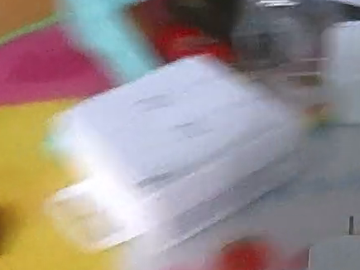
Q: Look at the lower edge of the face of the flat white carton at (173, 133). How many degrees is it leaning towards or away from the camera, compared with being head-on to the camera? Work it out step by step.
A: Normal (right, down, forward): [-0.11, -0.80, -0.59]
Result: 54° towards
